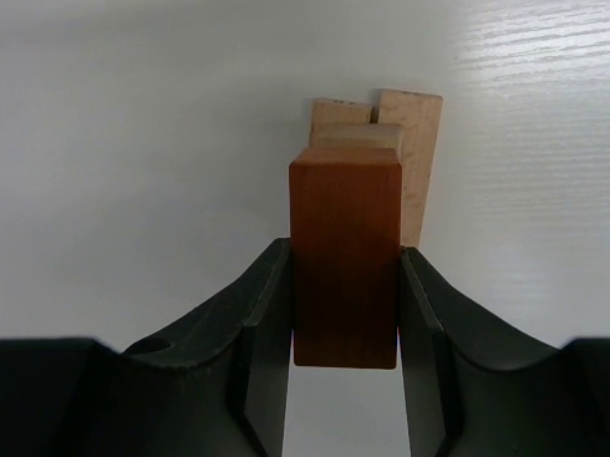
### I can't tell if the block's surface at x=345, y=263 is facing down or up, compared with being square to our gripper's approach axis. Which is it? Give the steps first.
Normal (right, down, forward): x=-0.16, y=0.28, z=-0.95
Fingers: x=0.05, y=-0.81, z=0.58
Result: Up

